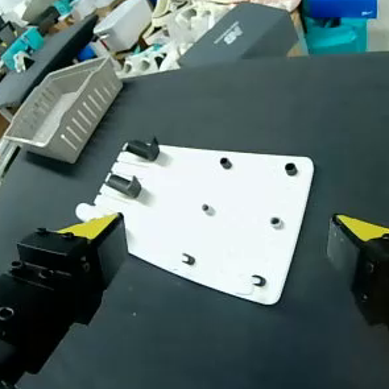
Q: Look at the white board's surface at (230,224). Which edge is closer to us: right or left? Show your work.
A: Normal (right, down, forward): [-0.48, -0.41, -0.77]
Result: right
